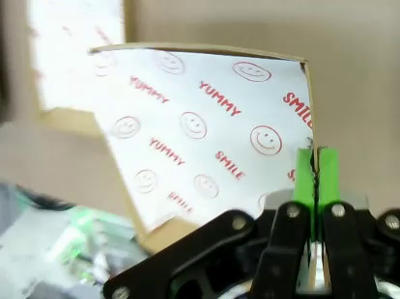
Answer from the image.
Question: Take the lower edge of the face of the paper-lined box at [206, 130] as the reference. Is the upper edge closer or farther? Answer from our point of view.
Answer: Closer.

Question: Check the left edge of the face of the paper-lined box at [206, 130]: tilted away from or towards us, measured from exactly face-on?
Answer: Away from us.

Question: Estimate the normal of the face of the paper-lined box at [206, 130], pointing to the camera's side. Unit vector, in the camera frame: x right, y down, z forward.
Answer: (-0.43, 0.57, -0.70)

